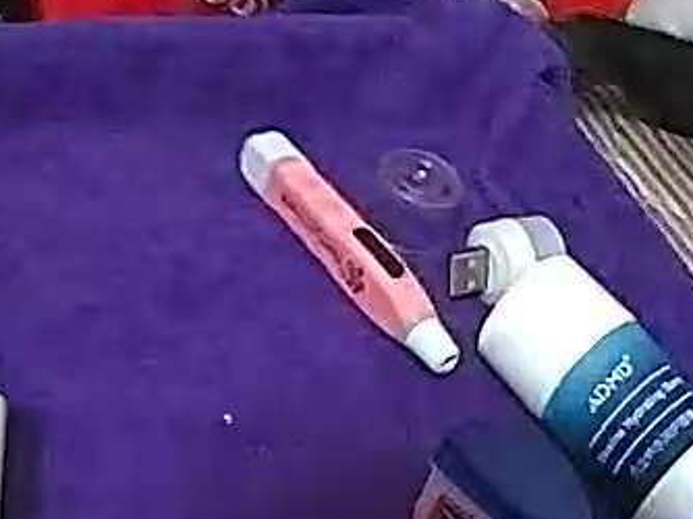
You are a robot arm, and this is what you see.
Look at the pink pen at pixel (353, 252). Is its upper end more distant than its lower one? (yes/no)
Yes.
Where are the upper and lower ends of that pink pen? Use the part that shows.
(246, 139) and (456, 369)
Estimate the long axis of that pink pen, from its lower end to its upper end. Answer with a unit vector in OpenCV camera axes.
(-0.59, -0.64, 0.49)
